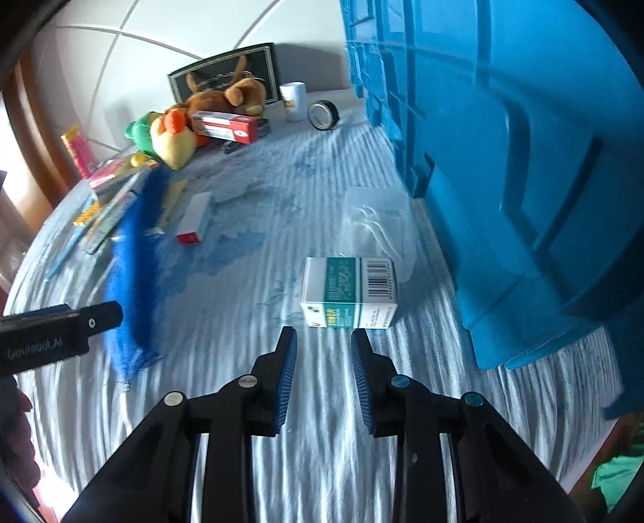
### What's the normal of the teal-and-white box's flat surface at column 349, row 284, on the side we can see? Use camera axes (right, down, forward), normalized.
x=-0.10, y=-0.57, z=-0.81

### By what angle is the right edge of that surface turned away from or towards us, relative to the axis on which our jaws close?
6 degrees towards us

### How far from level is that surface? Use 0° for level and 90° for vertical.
3 degrees

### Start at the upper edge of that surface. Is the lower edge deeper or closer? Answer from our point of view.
closer

